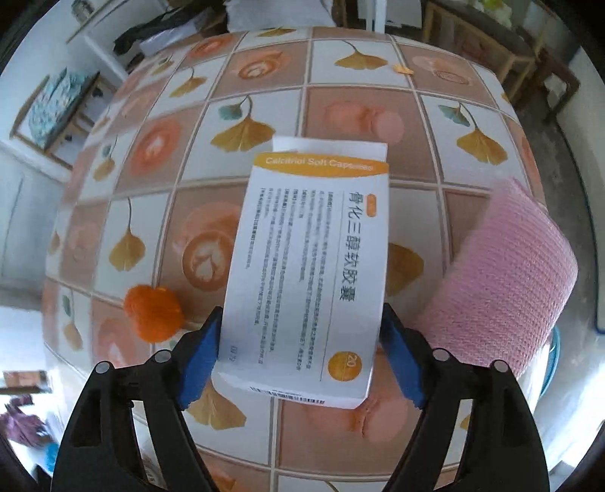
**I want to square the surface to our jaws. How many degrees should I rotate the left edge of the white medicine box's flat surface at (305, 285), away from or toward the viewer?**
Turn it toward the viewer by 7°.

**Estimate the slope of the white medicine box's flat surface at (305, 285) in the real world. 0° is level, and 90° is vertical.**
3°.

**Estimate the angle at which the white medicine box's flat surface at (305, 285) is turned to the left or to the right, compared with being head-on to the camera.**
Left by 6°.

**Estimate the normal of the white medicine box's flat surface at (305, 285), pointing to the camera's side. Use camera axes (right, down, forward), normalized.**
[-0.11, -0.28, -0.95]

